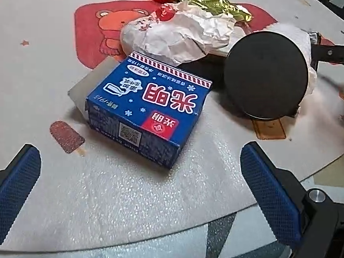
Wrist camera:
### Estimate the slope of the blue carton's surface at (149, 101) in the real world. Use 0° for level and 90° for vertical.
1°

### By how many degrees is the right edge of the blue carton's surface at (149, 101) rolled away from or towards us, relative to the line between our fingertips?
away by 6°

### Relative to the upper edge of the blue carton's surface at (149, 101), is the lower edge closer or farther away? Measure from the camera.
closer

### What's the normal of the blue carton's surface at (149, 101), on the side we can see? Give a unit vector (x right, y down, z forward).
(0.22, -0.58, -0.79)

